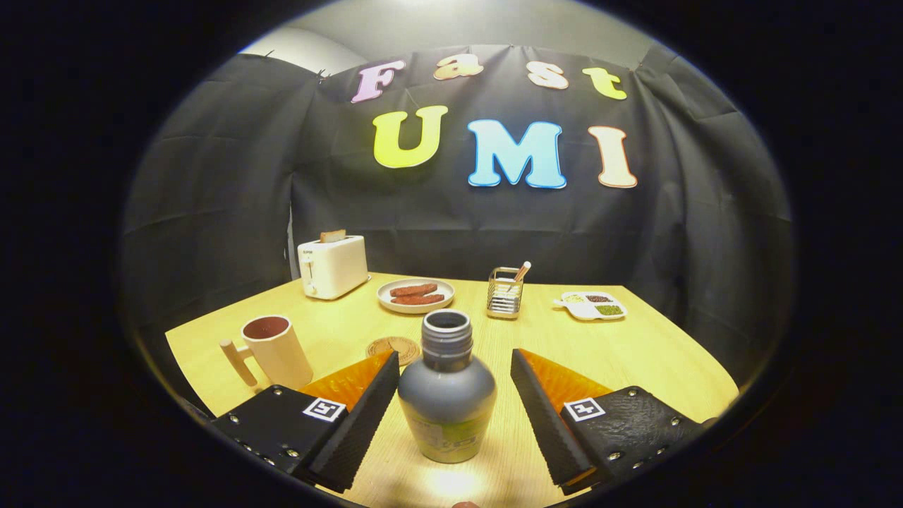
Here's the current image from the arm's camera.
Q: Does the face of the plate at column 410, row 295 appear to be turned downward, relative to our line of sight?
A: No
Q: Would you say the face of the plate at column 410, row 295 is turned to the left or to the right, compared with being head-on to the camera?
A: Left
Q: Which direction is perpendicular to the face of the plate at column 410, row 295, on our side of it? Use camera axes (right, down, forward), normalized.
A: (-0.09, -0.96, -0.26)
